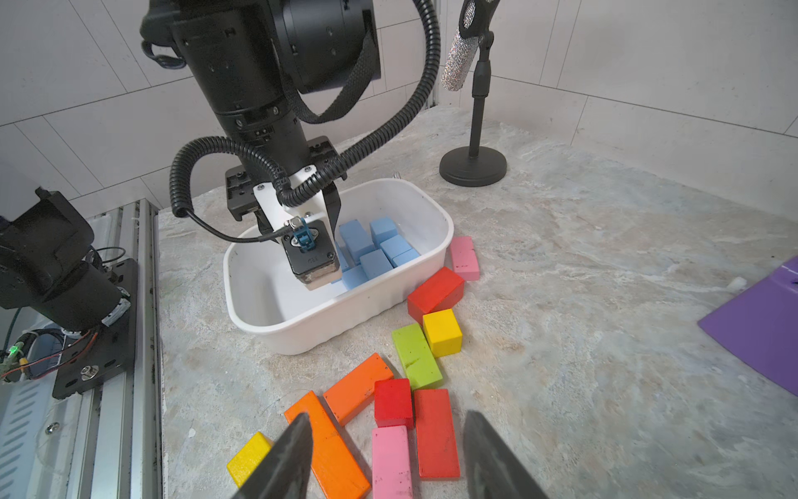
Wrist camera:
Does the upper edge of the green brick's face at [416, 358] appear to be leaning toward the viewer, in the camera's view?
No
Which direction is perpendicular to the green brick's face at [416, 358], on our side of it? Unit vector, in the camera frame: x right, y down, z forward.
[-0.12, -0.73, -0.68]
